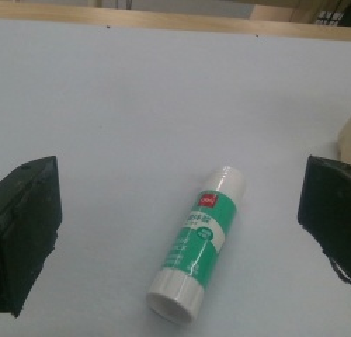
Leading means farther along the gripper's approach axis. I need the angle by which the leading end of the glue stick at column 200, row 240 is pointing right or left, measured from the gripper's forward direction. 30 degrees right
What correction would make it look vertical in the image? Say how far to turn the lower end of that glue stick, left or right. turn it 25 degrees right
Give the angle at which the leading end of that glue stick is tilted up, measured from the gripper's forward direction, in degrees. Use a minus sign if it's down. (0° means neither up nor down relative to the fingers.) 26
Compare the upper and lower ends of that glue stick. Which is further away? the upper end
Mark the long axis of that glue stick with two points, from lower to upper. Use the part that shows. column 165, row 317 and column 233, row 168
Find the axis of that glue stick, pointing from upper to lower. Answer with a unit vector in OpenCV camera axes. x=-0.40, y=0.62, z=-0.67
